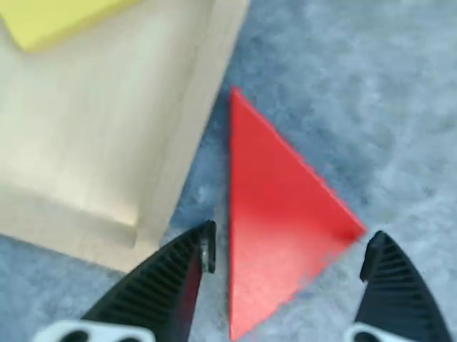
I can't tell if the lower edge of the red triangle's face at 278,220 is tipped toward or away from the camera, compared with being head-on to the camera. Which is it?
Away from the camera
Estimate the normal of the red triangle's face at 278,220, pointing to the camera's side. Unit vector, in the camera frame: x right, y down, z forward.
(0.00, 0.23, -0.97)
